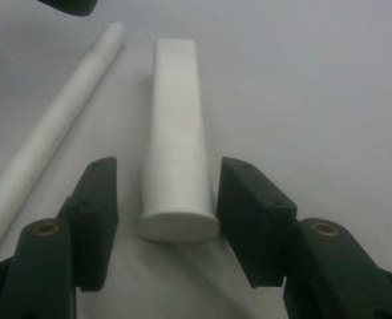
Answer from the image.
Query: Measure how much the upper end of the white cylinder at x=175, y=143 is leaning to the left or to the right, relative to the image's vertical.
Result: 0°
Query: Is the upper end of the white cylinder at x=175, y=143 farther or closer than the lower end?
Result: farther
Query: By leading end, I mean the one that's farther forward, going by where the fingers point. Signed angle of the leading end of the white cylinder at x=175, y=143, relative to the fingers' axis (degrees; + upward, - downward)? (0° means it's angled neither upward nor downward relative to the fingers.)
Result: 37
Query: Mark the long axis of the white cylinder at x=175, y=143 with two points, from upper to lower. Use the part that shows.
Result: x=175, y=39 and x=175, y=242
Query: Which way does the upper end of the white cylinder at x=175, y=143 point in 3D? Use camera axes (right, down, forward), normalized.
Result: [-0.04, -0.82, 0.58]
